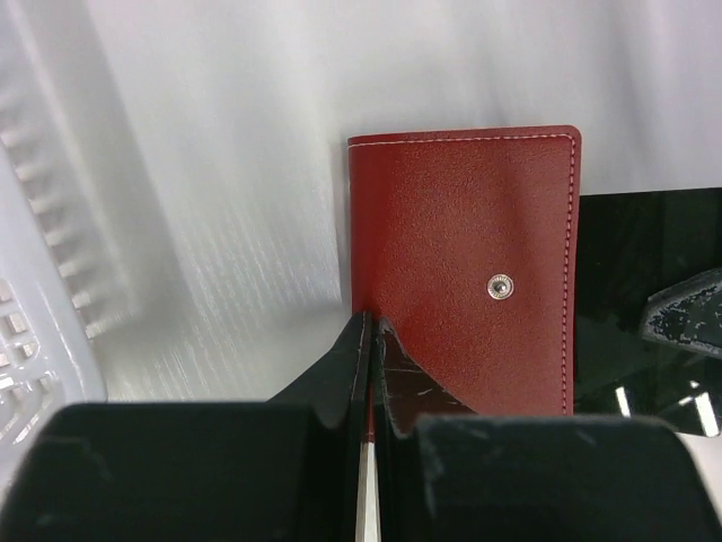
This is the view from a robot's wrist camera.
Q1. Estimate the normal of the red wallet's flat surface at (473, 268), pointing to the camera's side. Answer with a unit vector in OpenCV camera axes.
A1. [-0.03, 0.17, -0.99]

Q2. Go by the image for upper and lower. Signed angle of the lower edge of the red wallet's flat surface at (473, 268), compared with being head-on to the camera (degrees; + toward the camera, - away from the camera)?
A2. -9

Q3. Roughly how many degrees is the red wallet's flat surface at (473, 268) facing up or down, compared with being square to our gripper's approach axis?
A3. Up by 40 degrees

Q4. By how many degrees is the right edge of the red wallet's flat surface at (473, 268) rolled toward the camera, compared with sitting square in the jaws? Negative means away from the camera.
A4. 0

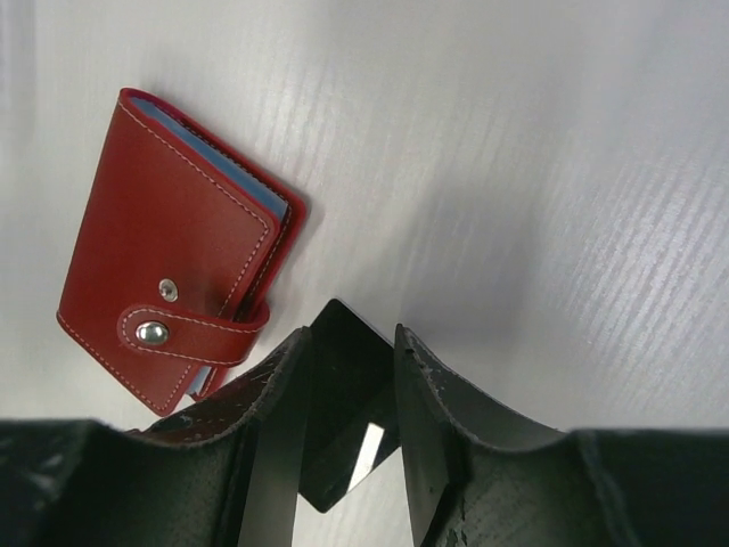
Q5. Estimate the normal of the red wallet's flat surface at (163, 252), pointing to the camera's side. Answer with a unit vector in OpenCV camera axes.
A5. [-0.35, 0.26, -0.90]

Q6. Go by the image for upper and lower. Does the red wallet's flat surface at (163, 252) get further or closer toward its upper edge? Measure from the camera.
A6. Closer

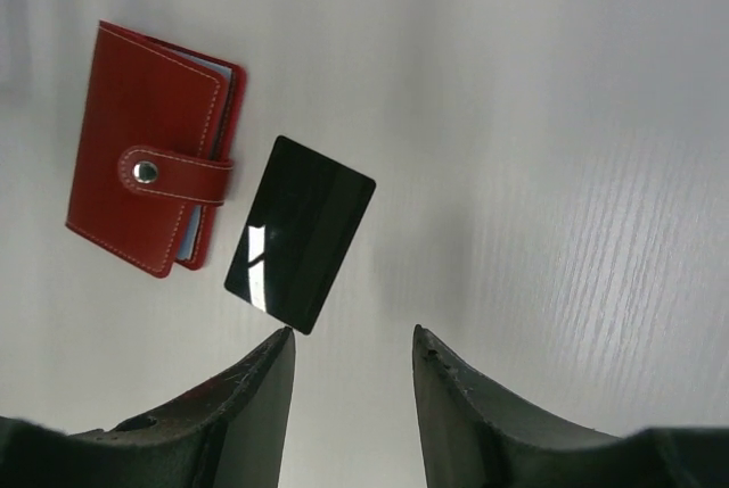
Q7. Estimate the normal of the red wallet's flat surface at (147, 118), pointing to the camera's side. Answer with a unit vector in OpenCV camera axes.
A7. [-0.27, 0.11, -0.96]

